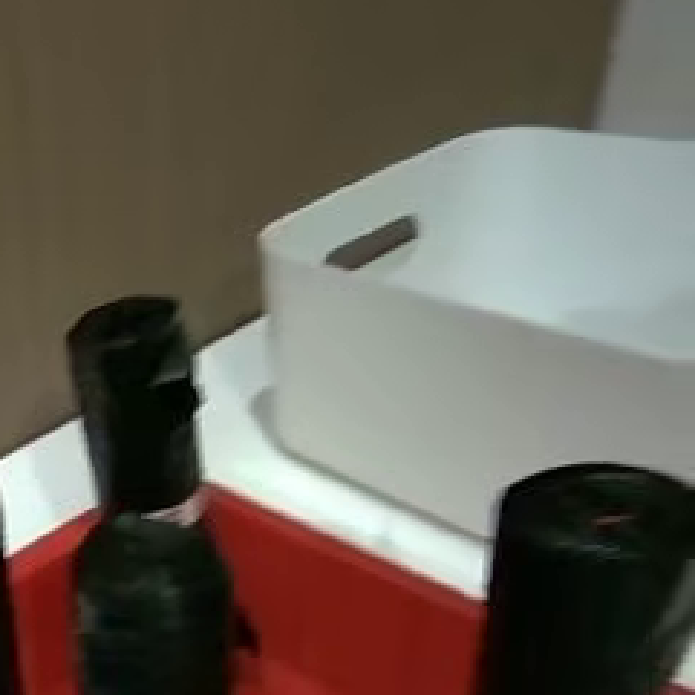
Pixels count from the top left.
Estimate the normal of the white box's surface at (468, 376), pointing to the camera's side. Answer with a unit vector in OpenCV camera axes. [-0.61, 0.43, -0.66]
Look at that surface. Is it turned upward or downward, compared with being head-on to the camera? down
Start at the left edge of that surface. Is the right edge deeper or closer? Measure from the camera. closer
